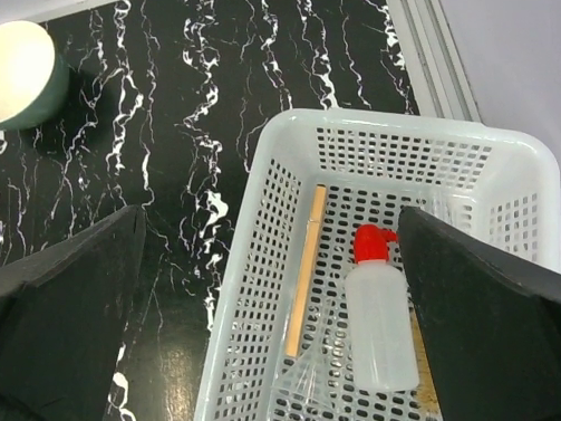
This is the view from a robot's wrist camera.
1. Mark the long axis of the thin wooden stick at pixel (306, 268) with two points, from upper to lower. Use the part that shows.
(322, 185) and (289, 356)
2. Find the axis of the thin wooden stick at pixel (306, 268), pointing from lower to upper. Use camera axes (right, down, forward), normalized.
(0.21, -0.97, 0.16)
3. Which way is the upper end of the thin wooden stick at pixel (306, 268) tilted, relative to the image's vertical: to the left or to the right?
right
